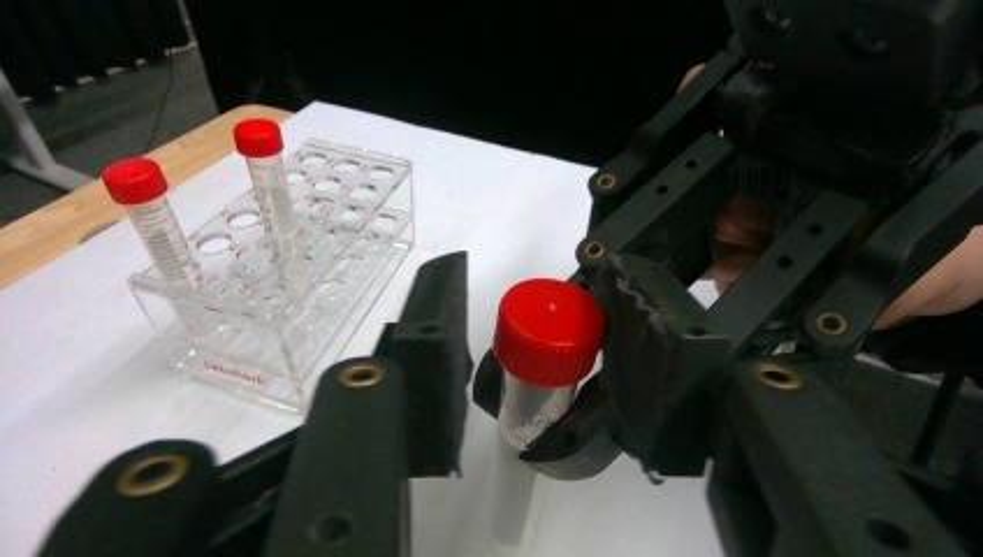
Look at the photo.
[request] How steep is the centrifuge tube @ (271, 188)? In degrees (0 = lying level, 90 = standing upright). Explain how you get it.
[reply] Ends: upper (253, 119); lower (288, 254)
Axis, lower to upper (right, down, forward): (0.09, -0.71, -0.69)
Up: (0.06, -0.74, -0.67)
Result: 88 degrees.
